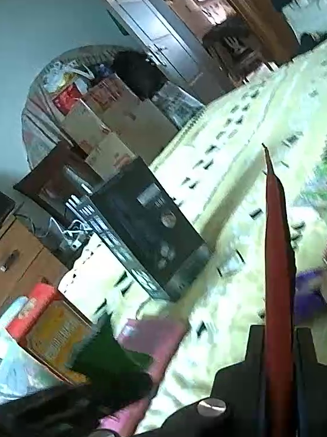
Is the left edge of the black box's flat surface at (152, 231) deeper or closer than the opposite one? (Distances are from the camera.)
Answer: Closer
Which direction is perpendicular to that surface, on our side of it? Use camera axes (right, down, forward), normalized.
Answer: (0.41, -0.09, -0.91)
